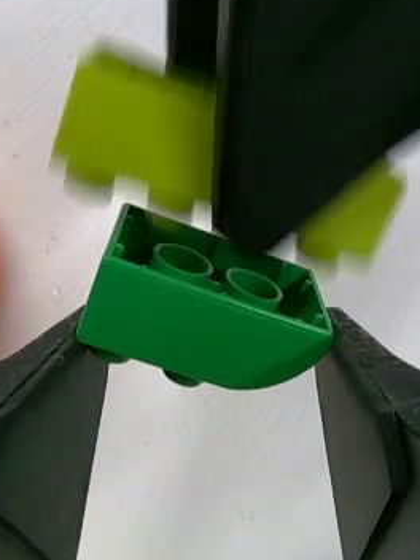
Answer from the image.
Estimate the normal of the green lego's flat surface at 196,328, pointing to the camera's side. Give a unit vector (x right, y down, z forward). [-0.03, 0.44, -0.90]
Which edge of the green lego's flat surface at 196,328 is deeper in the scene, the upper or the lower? Lower
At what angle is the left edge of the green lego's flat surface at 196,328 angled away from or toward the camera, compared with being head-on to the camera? 3° away
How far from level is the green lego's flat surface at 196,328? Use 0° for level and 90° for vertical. 38°
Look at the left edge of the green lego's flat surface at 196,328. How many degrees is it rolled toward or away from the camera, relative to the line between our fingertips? 0°
